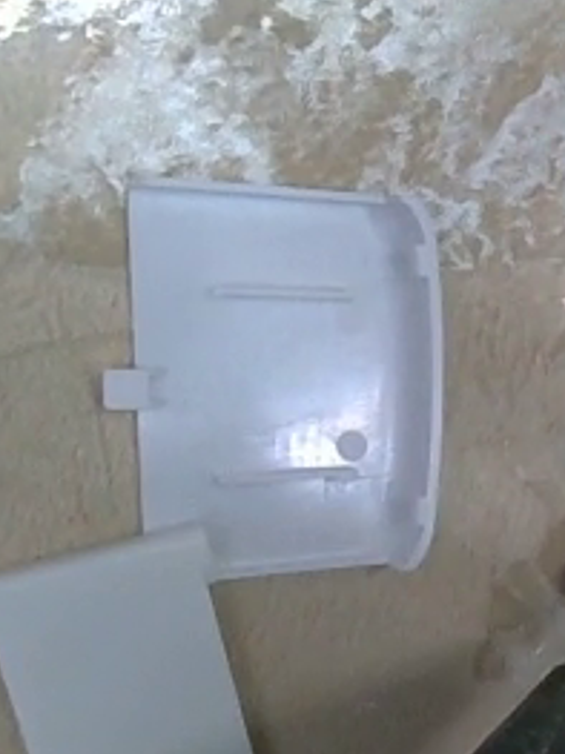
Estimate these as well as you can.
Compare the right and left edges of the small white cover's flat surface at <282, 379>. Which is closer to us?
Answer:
left
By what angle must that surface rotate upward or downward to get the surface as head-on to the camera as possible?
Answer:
turn it up by 5°
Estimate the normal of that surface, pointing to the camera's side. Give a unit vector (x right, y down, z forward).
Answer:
x=0.21, y=0.08, z=-0.97
